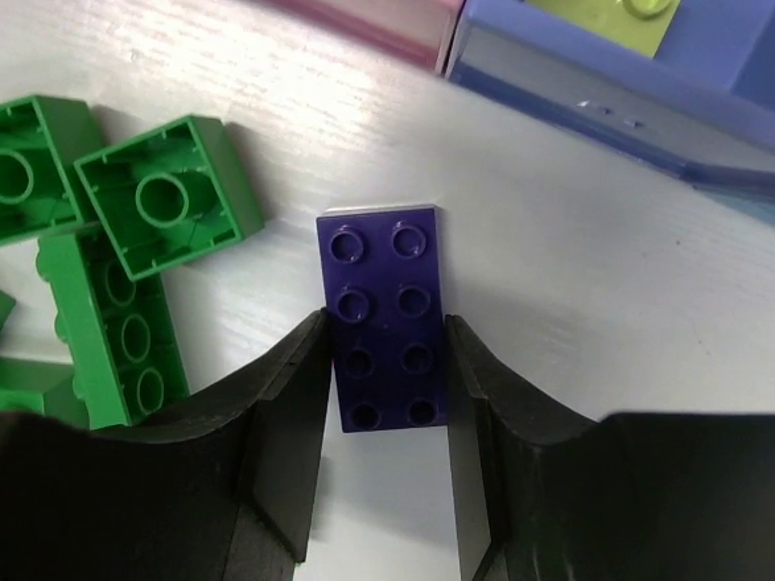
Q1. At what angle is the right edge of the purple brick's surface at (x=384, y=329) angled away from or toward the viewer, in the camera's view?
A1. 1° toward the viewer

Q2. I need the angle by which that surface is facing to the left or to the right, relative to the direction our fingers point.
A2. 2° to the right

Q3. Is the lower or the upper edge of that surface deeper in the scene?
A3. the lower edge

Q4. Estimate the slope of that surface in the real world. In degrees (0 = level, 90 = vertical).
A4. 4°

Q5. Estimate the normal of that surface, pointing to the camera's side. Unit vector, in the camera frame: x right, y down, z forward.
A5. (-0.01, 0.23, -0.97)

